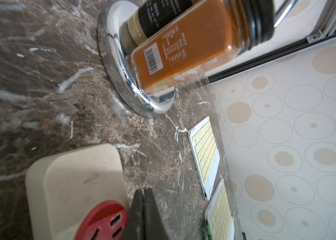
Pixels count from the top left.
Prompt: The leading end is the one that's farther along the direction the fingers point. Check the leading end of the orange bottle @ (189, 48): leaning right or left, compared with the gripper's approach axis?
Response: left

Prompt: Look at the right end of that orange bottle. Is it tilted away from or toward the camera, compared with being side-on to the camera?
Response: toward

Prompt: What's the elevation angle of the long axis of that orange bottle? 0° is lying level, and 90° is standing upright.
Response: 87°

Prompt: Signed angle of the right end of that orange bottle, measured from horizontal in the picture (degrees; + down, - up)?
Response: -27

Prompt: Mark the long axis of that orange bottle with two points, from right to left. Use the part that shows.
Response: (273, 6) and (135, 76)

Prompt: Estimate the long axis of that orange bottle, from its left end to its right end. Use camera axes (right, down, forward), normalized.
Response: x=0.90, y=-0.21, z=-0.38

